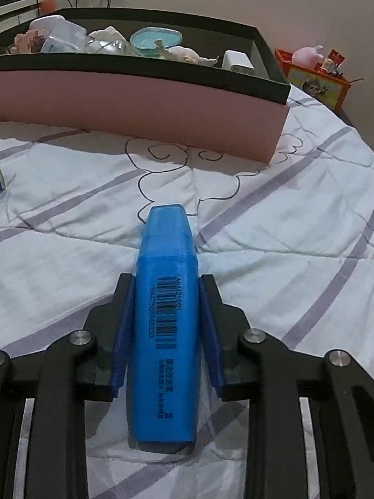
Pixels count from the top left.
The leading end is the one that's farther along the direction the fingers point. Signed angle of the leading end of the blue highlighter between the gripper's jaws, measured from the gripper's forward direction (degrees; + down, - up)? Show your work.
Ends: upper (168,204); lower (165,443)
Axis, lower to upper (right, down, forward): x=-0.03, y=-0.88, z=0.47
Fingers: x=-0.08, y=-0.38, z=0.92
Result: -40
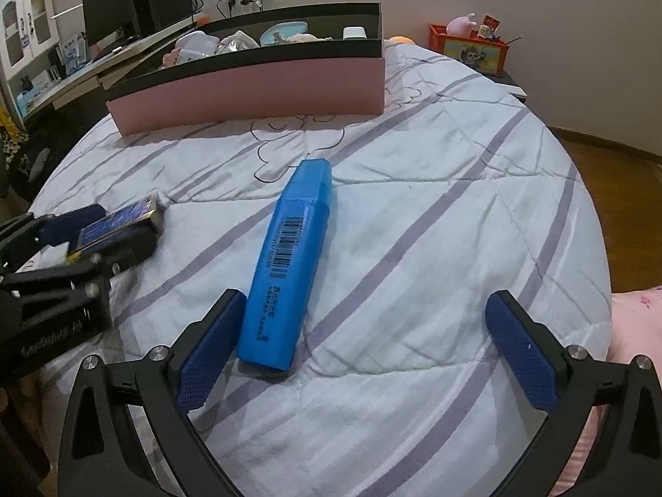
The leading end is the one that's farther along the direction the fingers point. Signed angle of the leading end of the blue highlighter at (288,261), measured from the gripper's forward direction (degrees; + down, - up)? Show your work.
Ends: upper (320,158); lower (263,366)
Axis, lower to upper (right, down, forward): x=0.18, y=-0.87, z=0.46
Fingers: x=0.11, y=-0.38, z=0.92
Result: -39
